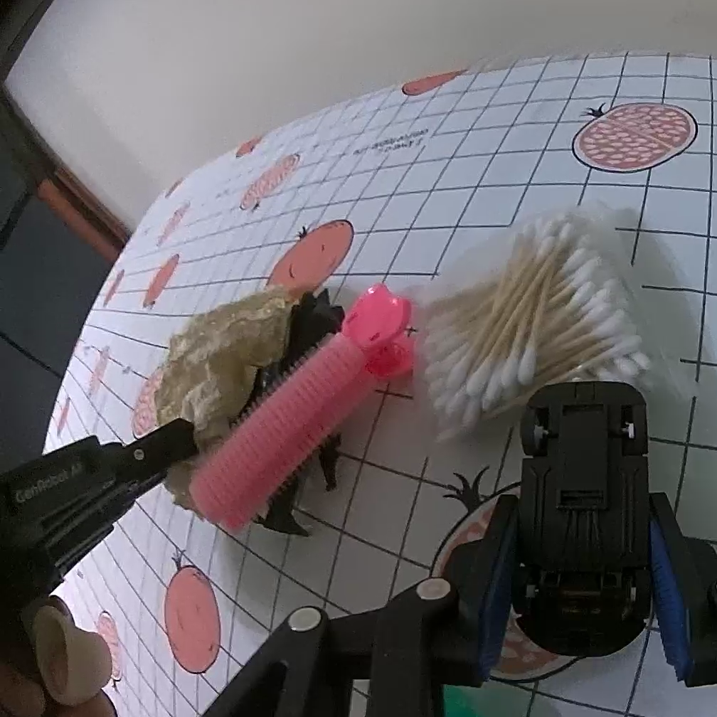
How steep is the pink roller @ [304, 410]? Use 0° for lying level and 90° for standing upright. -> 14°
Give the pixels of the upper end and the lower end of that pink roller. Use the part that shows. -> [415, 309] and [205, 520]
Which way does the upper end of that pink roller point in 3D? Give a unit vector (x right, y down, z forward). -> (0.75, -0.65, 0.12)
